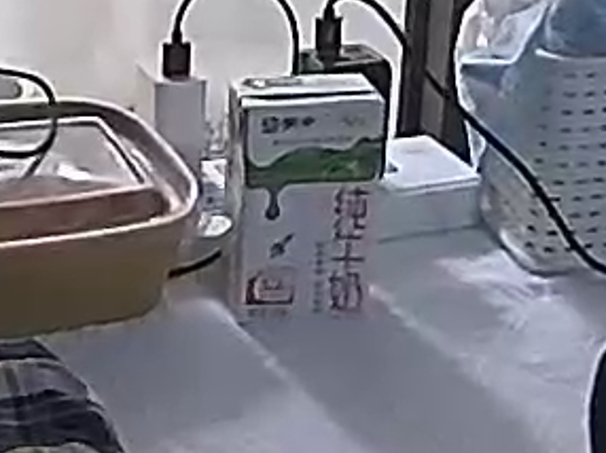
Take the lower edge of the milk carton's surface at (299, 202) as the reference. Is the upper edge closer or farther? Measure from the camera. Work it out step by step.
Normal (right, down, forward): (0.21, 0.39, -0.90)
Result: Closer
